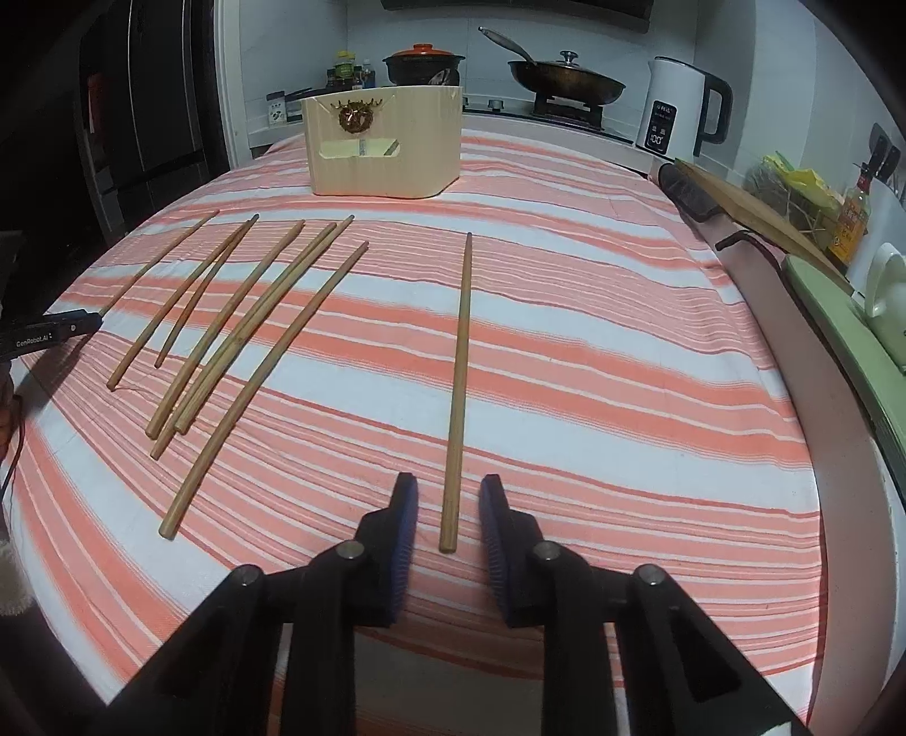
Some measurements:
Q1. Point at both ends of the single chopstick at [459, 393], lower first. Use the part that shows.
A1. [447, 553] and [469, 233]

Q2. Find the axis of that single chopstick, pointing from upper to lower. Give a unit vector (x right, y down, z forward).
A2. (-0.06, 0.72, -0.69)

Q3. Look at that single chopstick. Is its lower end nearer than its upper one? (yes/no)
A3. Yes

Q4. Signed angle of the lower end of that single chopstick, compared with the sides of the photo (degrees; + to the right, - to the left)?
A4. -4

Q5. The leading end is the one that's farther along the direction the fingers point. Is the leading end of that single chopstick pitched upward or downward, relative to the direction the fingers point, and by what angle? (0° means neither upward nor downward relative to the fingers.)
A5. 35° up

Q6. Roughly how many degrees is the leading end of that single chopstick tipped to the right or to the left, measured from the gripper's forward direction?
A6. 5° right

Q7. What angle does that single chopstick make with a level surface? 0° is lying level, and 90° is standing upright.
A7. 1°

